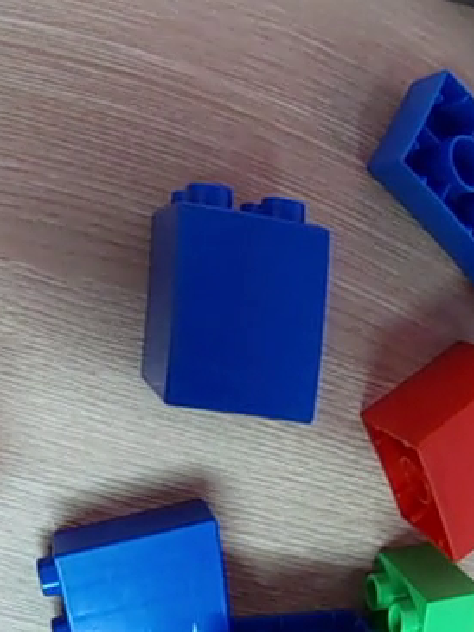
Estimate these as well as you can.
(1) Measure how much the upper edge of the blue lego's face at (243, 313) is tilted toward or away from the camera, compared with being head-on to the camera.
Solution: toward the camera by 3°
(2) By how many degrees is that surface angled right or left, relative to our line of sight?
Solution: right by 16°
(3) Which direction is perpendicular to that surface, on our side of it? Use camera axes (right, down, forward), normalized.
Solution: x=0.27, y=0.06, z=-0.96
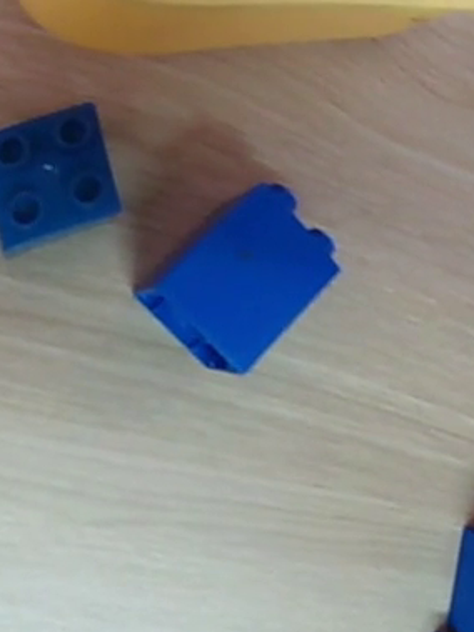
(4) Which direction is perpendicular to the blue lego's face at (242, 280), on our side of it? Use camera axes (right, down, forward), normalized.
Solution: x=0.33, y=-0.02, z=-0.94
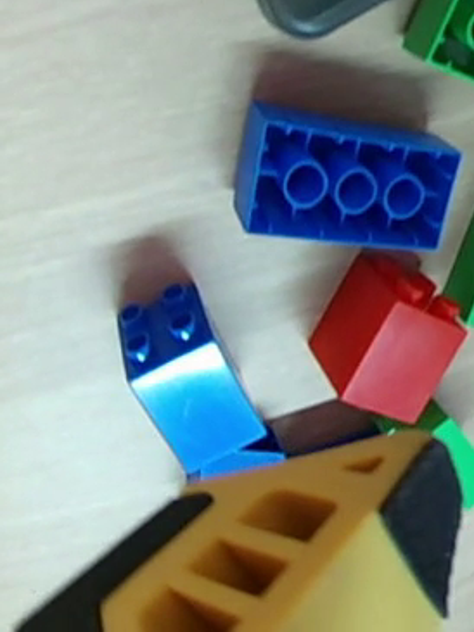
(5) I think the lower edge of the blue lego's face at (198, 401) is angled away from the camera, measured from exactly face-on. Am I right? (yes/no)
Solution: yes
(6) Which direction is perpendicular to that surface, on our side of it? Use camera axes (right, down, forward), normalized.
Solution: x=0.22, y=0.50, z=-0.84
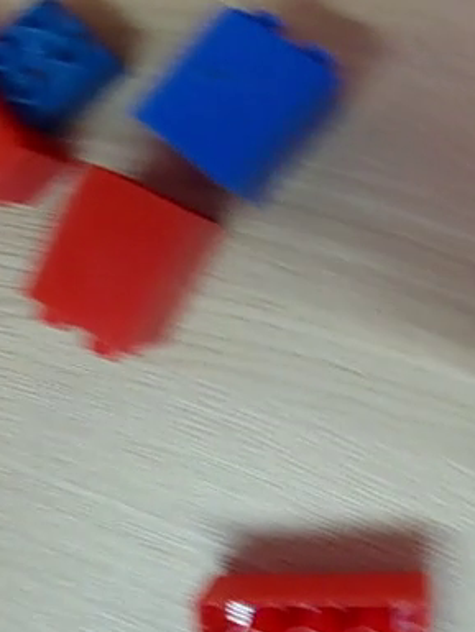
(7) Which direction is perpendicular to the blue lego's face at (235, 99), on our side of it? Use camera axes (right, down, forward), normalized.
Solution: x=-0.23, y=0.02, z=-0.97
